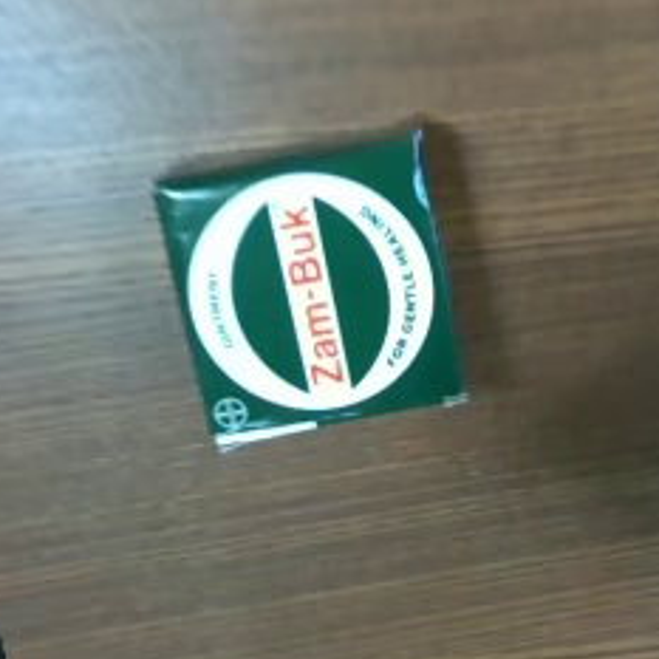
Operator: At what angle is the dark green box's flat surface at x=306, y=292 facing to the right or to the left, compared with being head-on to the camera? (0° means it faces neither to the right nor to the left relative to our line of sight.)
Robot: 6 deg left.
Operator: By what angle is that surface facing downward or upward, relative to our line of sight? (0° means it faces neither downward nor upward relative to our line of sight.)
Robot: 15 deg down.
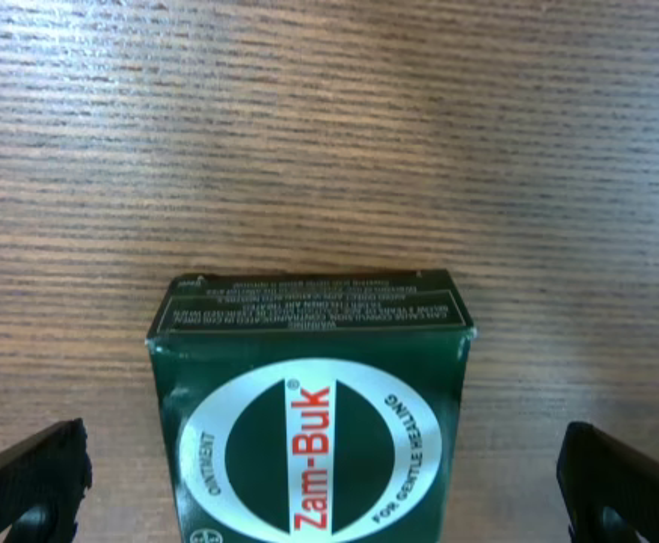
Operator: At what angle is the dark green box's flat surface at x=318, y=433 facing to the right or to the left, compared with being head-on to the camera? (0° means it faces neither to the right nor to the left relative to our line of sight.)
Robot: 2 deg right.
